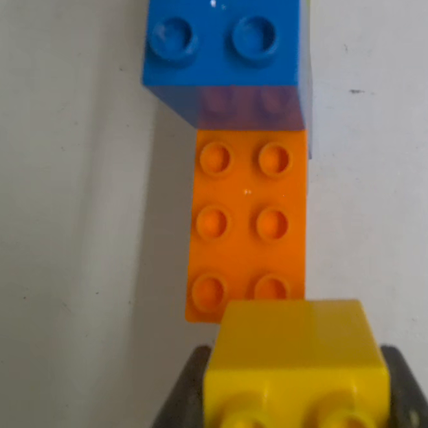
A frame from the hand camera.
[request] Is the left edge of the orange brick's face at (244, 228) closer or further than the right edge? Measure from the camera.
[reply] further
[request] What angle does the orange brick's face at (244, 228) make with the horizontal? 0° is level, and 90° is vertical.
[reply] 2 degrees
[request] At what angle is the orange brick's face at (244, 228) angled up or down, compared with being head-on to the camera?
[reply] 8 degrees down
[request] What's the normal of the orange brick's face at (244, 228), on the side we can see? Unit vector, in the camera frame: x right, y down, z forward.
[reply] (-0.21, 0.11, -0.97)
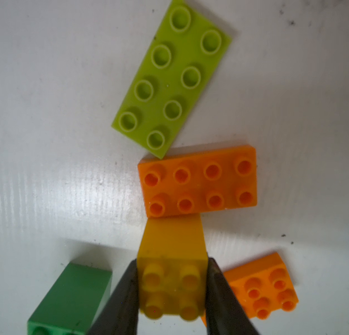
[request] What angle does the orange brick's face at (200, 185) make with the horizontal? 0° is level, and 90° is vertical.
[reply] 2 degrees
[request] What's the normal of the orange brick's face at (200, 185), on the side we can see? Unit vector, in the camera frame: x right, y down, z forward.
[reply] (0.03, 0.22, -0.97)
